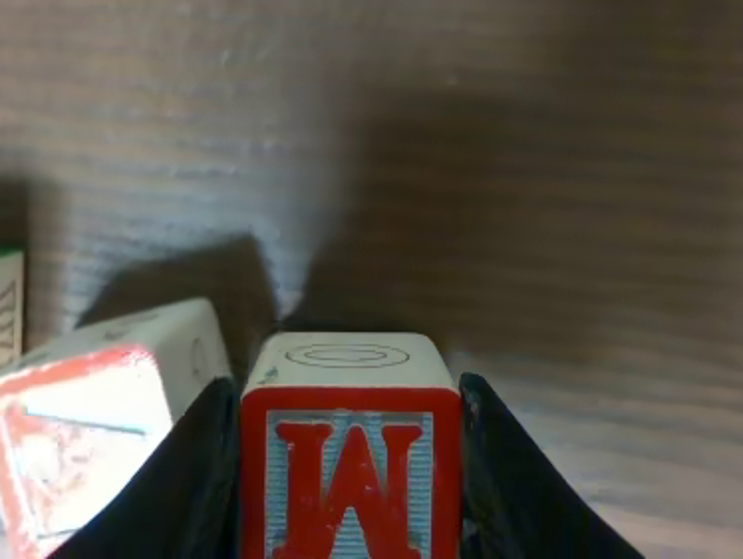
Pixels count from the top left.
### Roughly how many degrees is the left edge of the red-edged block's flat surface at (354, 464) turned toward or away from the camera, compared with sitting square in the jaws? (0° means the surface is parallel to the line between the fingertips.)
3 degrees toward the camera.

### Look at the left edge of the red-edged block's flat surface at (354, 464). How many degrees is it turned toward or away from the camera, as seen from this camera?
4 degrees toward the camera.

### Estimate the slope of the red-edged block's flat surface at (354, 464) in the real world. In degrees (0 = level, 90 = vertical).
14 degrees.

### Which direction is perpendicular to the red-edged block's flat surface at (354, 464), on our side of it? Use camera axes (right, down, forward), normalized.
[0.09, -0.02, -1.00]

